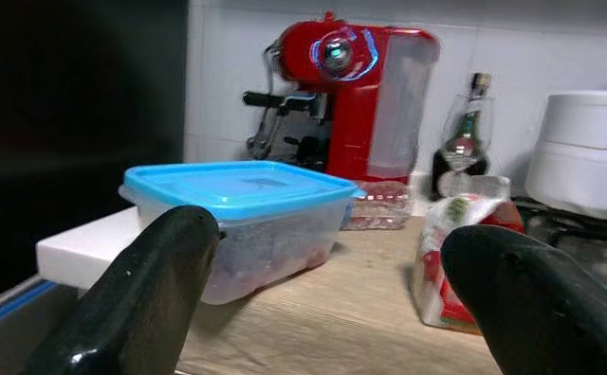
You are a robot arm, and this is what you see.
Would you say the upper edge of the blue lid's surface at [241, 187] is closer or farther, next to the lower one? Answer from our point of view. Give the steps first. Normal (right, down, forward): [0.12, -0.97, -0.19]
Result: farther
